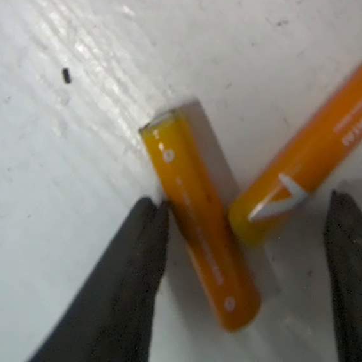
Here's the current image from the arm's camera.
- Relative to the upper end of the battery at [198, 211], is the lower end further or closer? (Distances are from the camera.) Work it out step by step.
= Ends: lower [244, 326]; upper [159, 115]
Axis, upper to lower (right, down, forward): x=0.42, y=0.86, z=0.30
Result: further
